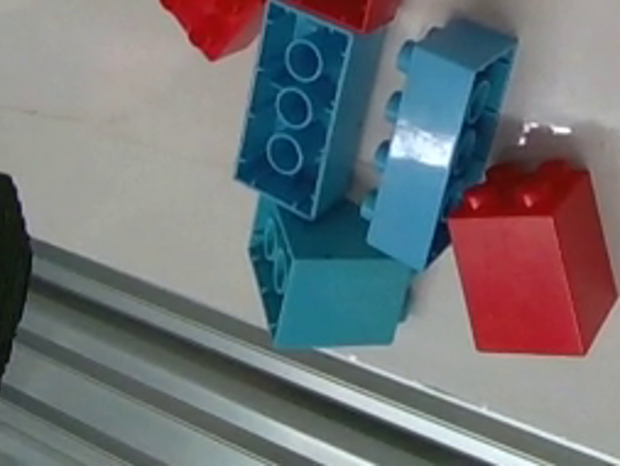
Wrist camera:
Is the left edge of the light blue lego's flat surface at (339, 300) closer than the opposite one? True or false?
true

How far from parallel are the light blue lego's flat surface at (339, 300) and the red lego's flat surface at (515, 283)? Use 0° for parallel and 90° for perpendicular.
47°

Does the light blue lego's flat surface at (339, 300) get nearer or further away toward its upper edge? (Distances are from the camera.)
nearer

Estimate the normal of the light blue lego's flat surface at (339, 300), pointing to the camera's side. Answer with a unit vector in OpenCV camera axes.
[0.24, 0.56, -0.79]

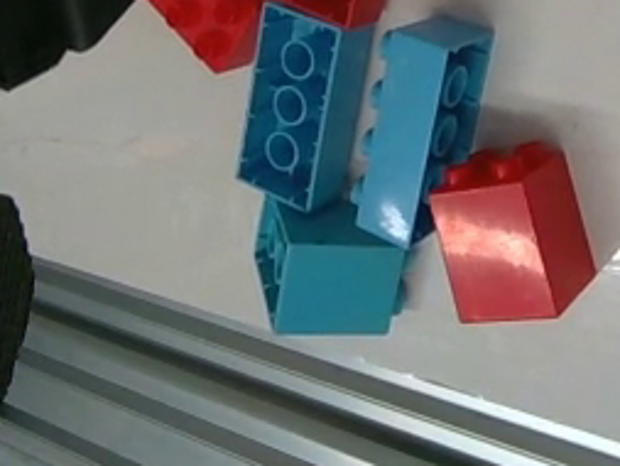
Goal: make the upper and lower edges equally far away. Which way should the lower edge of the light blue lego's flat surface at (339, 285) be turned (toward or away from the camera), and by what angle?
turn it toward the camera by 31°

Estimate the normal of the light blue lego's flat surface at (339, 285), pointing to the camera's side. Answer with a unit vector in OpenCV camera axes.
[0.20, 0.46, -0.87]

